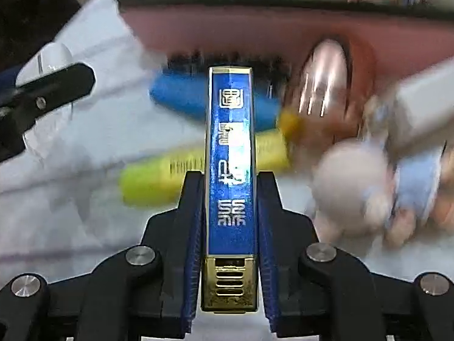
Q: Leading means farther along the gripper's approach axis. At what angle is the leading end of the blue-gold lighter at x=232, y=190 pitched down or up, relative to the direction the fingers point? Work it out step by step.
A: Ends: upper x=233, y=67; lower x=230, y=312
Axis, lower to upper (right, down, forward): [0.02, -0.95, 0.31]
Fingers: [0.00, -0.46, 0.89]
Result: Up by 45 degrees.
